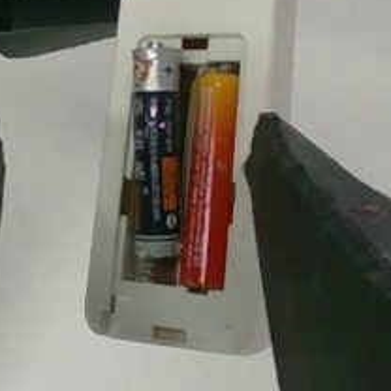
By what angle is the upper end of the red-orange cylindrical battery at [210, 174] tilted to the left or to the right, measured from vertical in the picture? 3 degrees right
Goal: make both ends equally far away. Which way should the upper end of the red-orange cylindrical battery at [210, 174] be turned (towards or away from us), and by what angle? turn it 4 degrees towards us
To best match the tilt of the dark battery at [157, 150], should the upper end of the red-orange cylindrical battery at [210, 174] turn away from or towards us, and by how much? turn it 1 degree towards us
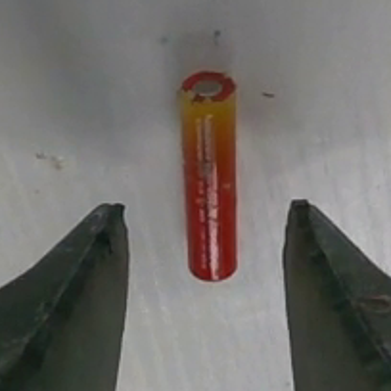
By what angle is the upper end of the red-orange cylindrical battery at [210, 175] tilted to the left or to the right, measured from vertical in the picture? 1 degree left
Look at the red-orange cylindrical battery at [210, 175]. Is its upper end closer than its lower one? yes
